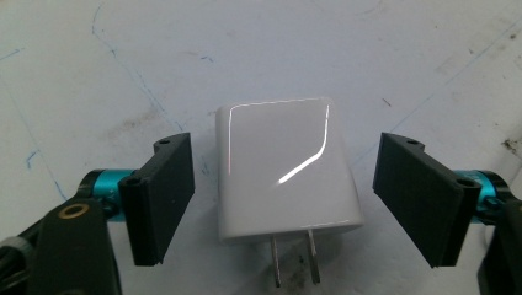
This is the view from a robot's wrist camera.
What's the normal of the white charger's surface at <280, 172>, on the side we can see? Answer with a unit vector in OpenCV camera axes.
(-0.01, -0.41, -0.91)
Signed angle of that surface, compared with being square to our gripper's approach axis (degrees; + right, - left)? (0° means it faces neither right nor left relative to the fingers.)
-1
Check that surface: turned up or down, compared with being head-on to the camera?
Up.
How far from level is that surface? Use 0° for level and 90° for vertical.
1 degree.
